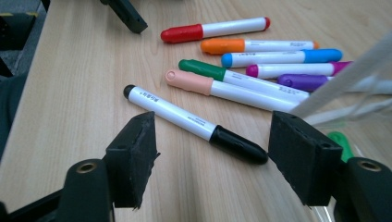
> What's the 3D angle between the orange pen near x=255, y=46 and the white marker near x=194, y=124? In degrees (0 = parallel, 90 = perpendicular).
31 degrees
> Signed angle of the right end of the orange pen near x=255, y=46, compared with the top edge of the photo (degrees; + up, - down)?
0
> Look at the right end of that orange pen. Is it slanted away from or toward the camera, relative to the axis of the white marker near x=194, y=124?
away
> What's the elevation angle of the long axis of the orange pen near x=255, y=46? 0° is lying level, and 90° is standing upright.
0 degrees
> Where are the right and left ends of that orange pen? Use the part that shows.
x=318, y=46 and x=201, y=46
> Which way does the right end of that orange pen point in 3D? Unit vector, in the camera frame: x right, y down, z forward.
(1.00, -0.02, 0.07)
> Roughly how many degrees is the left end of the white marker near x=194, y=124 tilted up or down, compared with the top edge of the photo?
26 degrees up
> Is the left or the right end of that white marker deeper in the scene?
left
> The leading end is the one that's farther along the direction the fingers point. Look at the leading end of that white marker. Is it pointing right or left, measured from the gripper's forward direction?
left
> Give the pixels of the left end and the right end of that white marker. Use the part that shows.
x=124, y=89 and x=266, y=160
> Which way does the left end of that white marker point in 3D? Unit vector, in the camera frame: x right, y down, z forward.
(-0.88, -0.42, 0.22)
